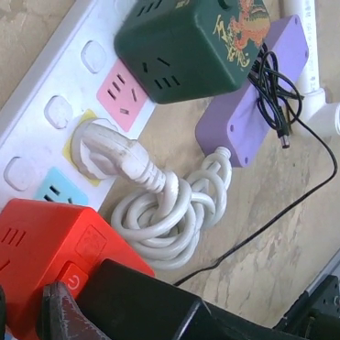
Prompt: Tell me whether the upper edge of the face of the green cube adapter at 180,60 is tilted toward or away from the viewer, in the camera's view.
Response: toward

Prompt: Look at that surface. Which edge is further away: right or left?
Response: left

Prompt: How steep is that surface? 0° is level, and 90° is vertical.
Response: 89°

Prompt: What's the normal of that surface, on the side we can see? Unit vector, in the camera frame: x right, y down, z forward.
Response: (-0.41, 0.75, -0.51)

